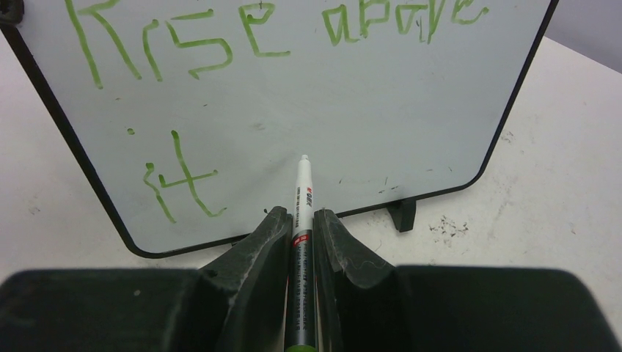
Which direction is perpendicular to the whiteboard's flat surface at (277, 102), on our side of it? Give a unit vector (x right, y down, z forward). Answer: [0.26, 0.67, -0.69]
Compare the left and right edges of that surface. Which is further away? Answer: the right edge
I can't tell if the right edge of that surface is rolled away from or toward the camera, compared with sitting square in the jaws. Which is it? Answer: away from the camera
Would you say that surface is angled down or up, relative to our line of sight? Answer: down
